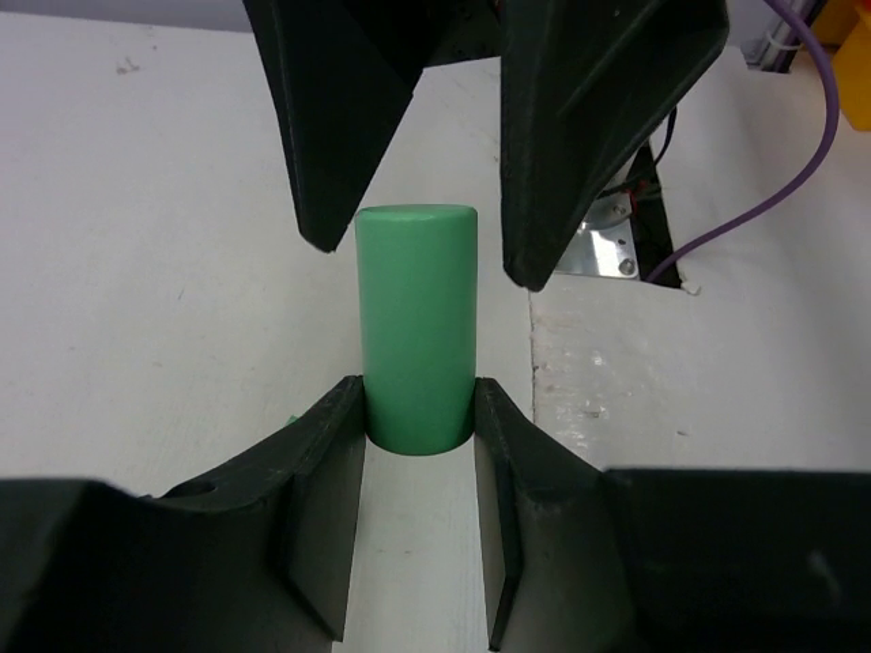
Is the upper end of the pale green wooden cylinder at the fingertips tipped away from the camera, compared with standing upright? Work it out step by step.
Ends: upper column 414, row 205; lower column 422, row 455
Axis, lower to upper (right, down, forward): x=-0.02, y=-0.95, z=-0.30
Up: x=0.04, y=-0.58, z=-0.82
Result: Yes.
